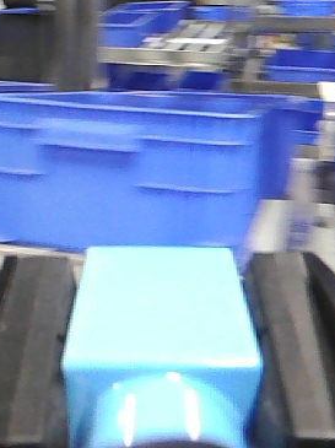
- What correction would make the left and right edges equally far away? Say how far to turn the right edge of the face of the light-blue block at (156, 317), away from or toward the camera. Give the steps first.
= Normal (right, down, forward): (0.05, -0.88, -0.47)
Result: Turn it 4° toward the camera
